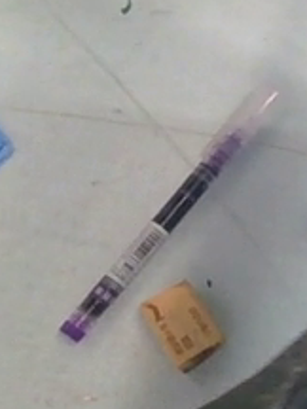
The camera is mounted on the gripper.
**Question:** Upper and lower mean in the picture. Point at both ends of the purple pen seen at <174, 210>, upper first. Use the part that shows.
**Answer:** <271, 90> and <70, 339>

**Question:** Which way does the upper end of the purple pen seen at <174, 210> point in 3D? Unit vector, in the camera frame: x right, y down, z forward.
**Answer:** [0.60, -0.77, 0.24]

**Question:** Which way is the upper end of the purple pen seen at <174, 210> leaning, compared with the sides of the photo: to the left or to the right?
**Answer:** Right

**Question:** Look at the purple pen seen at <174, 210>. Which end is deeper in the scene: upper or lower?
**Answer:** The upper end

